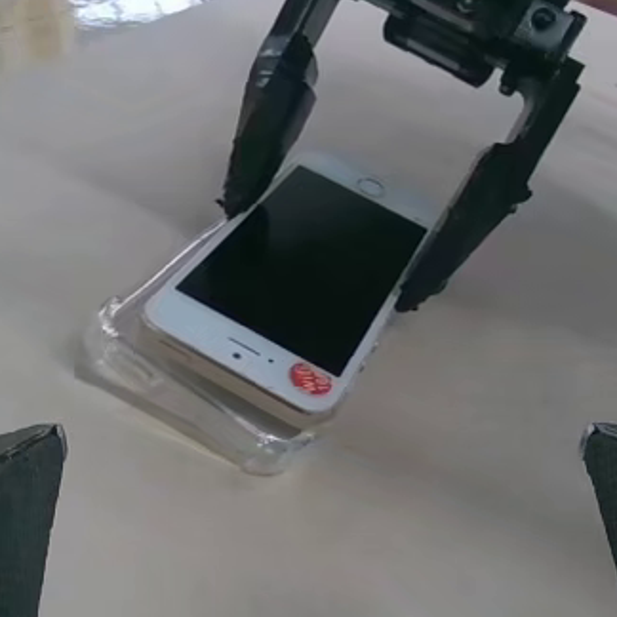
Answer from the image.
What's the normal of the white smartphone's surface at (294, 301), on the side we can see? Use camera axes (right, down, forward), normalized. [0.26, -0.75, -0.61]
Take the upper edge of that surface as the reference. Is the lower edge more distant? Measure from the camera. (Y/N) N
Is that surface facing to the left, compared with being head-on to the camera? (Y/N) N
